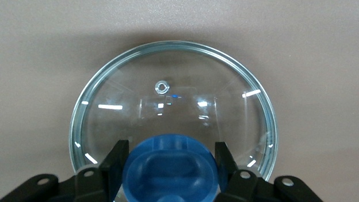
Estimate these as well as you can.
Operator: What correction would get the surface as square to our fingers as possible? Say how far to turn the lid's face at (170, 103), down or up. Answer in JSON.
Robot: {"turn": "up", "degrees": 5}
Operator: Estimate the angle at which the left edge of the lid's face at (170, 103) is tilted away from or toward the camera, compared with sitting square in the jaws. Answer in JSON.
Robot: {"direction": "toward", "degrees": 5}
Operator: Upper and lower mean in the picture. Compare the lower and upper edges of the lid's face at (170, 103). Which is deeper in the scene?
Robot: lower
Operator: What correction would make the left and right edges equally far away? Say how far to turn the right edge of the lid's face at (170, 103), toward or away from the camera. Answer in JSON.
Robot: {"turn": "toward", "degrees": 1}
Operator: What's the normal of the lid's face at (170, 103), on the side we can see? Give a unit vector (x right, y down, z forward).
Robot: [0.06, 0.32, -0.94]
